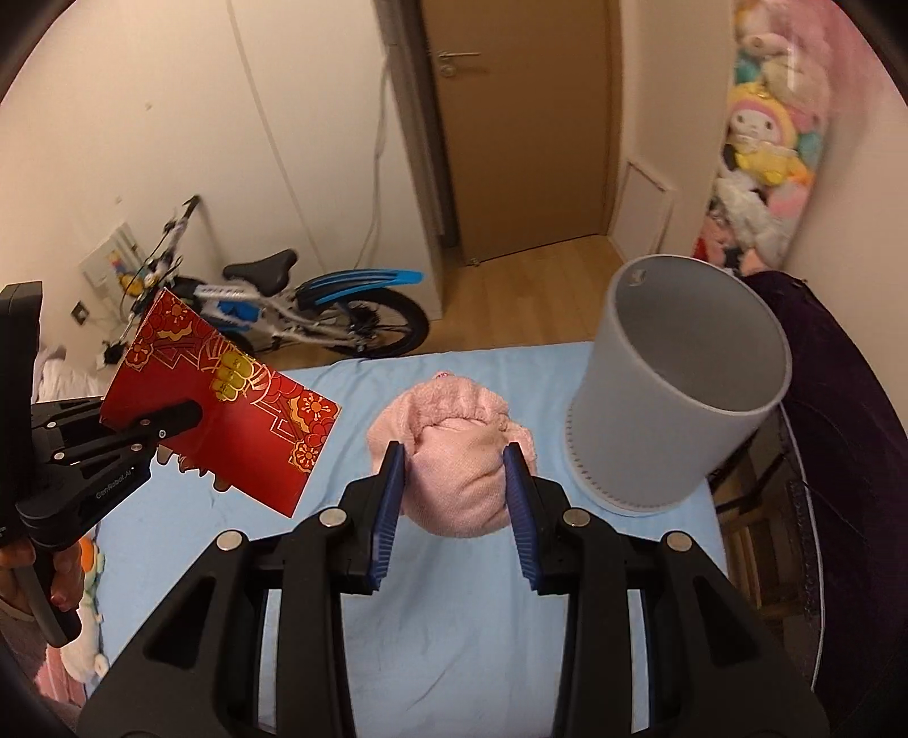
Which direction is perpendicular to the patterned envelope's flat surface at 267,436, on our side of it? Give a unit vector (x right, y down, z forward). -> (0.32, -0.28, -0.91)
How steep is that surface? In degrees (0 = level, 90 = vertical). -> 33 degrees
